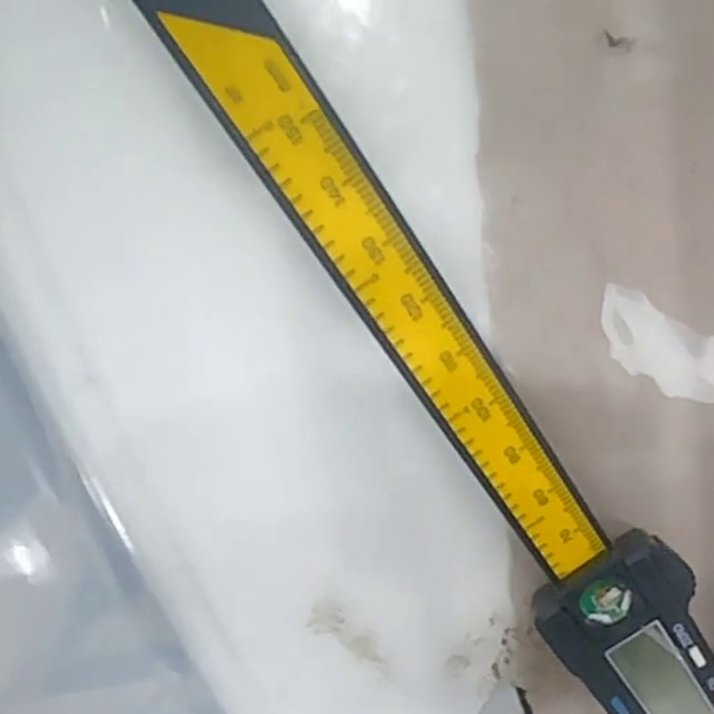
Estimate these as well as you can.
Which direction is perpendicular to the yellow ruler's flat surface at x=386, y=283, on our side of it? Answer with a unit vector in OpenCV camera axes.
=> (-0.13, 0.09, -0.99)
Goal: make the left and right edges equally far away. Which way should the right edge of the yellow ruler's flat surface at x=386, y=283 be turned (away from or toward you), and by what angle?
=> turn it away from me by 5 deg
